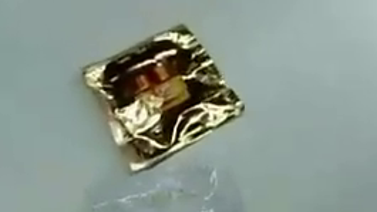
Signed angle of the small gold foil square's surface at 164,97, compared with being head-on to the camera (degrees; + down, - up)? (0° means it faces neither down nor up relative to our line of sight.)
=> -26
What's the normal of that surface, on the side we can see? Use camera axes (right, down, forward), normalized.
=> x=0.06, y=-0.41, z=-0.91
